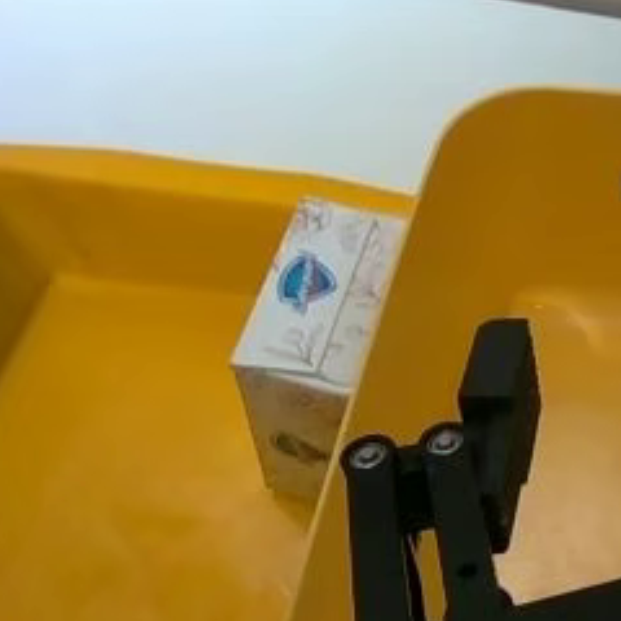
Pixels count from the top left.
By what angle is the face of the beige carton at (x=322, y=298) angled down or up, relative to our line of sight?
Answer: Up by 28 deg
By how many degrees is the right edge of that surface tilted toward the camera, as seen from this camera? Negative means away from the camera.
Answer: 6
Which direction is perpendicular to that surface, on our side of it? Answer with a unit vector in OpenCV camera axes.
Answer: (-0.10, -0.46, -0.88)
